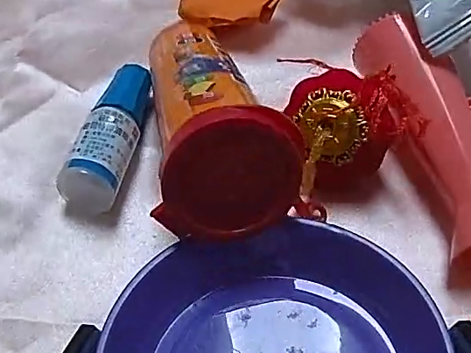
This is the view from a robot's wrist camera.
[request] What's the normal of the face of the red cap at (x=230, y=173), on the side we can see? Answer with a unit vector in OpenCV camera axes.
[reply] (0.07, 0.38, -0.92)
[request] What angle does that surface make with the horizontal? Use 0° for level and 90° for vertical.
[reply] 59 degrees
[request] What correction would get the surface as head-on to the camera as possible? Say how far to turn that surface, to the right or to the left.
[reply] turn it left by 4 degrees
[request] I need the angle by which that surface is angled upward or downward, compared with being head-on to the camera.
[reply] down by 22 degrees
